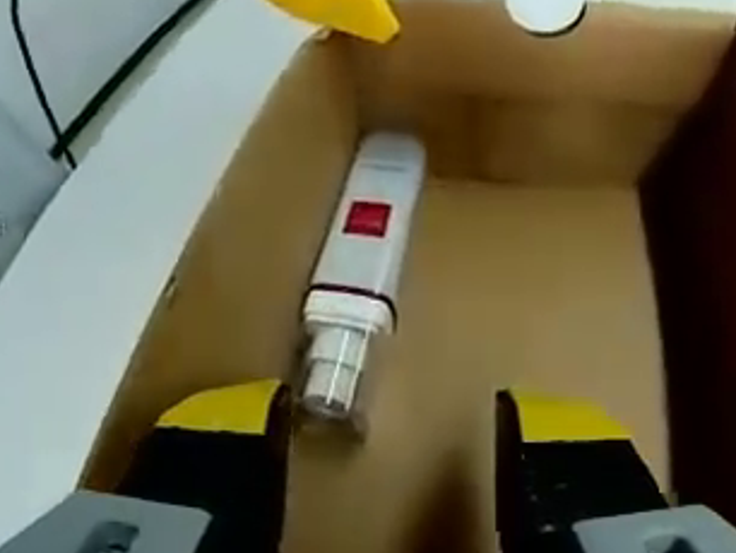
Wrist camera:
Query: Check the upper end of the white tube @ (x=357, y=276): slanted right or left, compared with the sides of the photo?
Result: Right
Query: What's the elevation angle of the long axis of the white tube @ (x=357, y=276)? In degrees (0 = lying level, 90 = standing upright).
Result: 4°
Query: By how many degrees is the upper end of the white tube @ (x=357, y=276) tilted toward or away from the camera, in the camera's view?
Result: 30° away from the camera
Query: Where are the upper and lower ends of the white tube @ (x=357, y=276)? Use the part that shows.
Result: (x=399, y=133) and (x=316, y=418)
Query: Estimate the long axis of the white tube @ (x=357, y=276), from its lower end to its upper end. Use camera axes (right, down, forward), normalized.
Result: [0.24, -0.85, 0.47]
